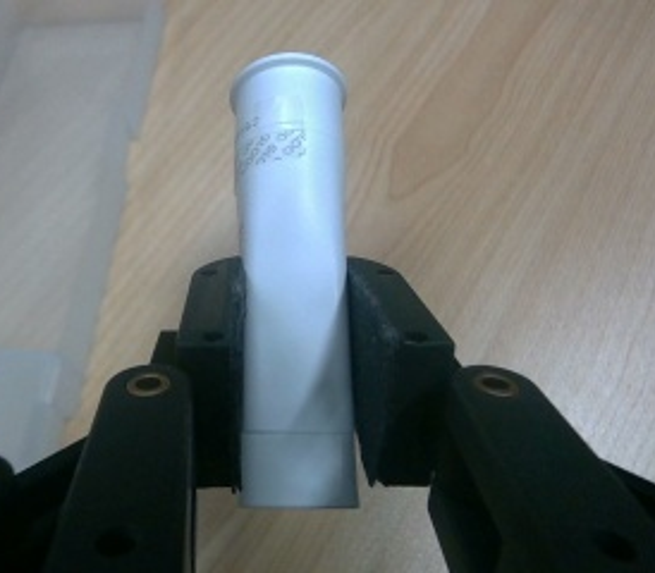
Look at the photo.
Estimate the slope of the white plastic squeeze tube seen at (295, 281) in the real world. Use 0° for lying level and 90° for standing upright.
10°
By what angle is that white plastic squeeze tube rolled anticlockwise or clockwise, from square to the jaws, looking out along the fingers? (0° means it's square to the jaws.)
Clockwise by 2°
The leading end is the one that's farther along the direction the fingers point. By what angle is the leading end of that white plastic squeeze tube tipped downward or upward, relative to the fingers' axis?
Up by 55°
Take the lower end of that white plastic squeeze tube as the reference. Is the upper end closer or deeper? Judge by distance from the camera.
Deeper
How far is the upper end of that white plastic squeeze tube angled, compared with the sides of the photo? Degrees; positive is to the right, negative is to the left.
0
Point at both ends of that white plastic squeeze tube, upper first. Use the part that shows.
(293, 52) and (296, 507)
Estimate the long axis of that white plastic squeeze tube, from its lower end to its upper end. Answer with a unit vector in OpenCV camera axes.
[-0.03, -0.95, 0.30]
